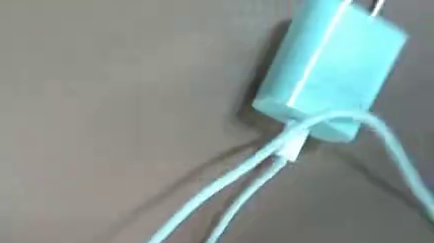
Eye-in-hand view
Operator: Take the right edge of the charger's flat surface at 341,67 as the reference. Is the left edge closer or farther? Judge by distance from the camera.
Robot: closer
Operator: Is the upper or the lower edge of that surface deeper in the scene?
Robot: upper
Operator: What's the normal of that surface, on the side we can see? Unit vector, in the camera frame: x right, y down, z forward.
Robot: (0.37, -0.07, -0.92)
